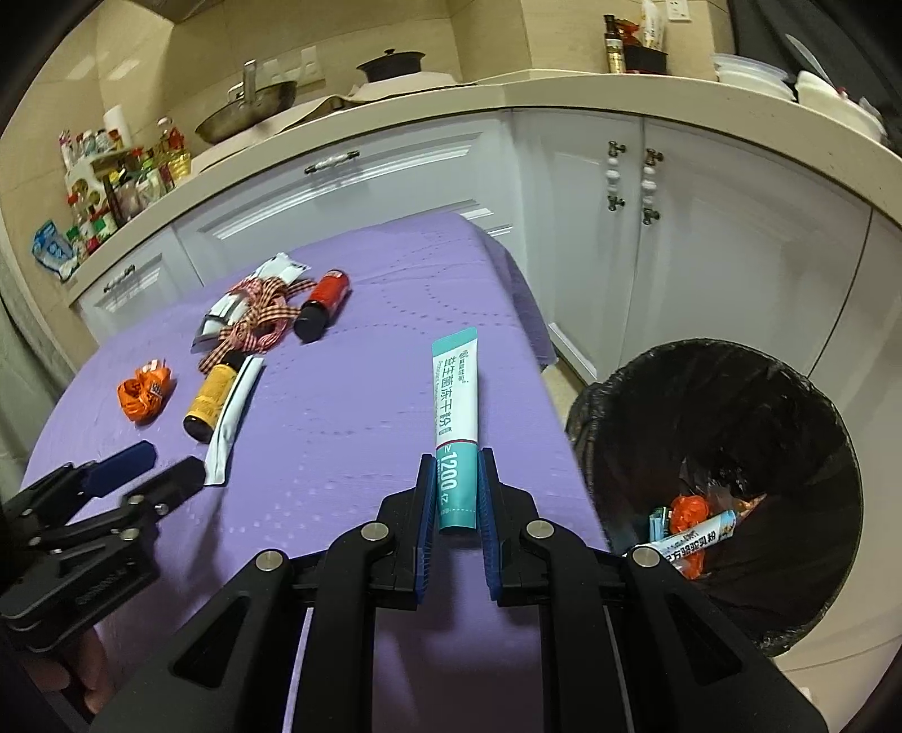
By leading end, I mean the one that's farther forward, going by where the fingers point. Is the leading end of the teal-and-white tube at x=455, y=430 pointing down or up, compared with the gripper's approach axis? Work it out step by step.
Ends: upper x=453, y=327; lower x=458, y=532
Axis, lower to upper (right, down, forward): x=-0.01, y=-0.71, z=0.70
Fingers: x=0.01, y=-0.22, z=0.98
Result: up

